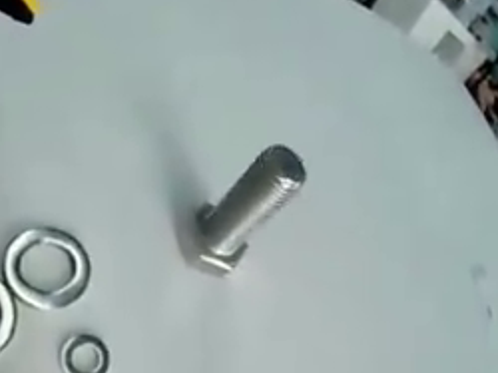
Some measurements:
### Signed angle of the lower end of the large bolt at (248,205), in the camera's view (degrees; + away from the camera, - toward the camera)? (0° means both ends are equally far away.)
43

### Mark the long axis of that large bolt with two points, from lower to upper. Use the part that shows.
(199,257) and (294,152)

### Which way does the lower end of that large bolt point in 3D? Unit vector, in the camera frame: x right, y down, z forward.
[-0.52, 0.57, 0.63]

